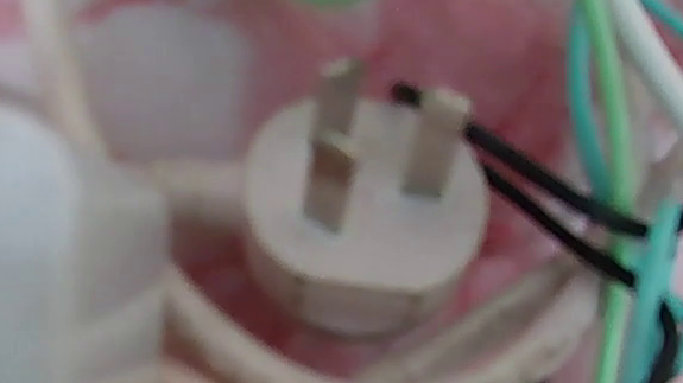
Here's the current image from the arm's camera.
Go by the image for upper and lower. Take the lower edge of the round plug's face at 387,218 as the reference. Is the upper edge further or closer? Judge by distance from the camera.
Further
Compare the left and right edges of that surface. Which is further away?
Right
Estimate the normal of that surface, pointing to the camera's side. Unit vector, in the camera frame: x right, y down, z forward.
x=0.14, y=-0.46, z=-0.88
